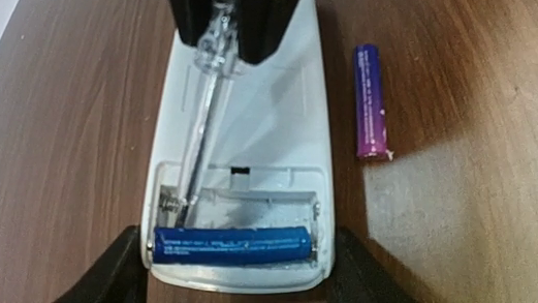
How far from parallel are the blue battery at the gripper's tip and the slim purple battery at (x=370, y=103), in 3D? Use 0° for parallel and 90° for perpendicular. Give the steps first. Ends: left (x=153, y=245); right (x=311, y=243)
Axis, right to left (right, down, forward): x=-0.97, y=-0.01, z=-0.23
Other ends: upper (x=364, y=45); lower (x=373, y=161)
Other axis, lower to upper: x=0.06, y=-0.95, z=0.30
Result: 83 degrees
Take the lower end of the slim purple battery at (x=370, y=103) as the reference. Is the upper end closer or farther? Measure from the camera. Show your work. Ends: upper (x=364, y=45); lower (x=373, y=161)
Axis, lower to upper (right, down, forward): x=0.06, y=-0.95, z=0.30
Result: farther
